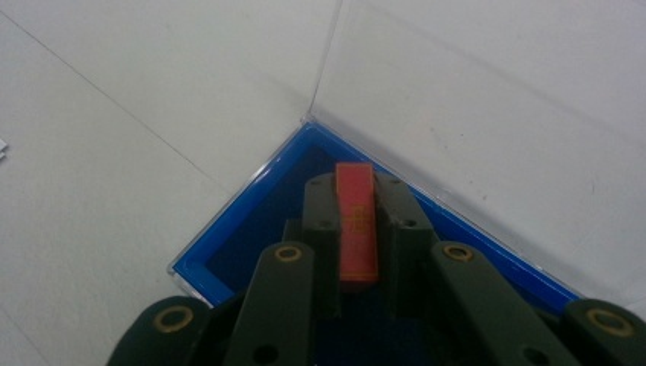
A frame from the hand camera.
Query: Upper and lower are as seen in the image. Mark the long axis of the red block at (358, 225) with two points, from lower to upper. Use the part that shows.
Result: (363, 291) and (352, 162)
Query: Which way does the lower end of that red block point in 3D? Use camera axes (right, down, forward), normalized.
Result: [0.03, 0.90, -0.44]
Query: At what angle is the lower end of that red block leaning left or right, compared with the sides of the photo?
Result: 5° right.
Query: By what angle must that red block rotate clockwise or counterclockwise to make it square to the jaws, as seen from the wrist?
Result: Turn it 3° clockwise.
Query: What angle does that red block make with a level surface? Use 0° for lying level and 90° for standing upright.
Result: 4°.
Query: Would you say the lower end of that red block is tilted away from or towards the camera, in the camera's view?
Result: Towards.
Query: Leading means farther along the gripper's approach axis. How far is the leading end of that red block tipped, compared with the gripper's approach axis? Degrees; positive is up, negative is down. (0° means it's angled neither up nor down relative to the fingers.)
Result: 46
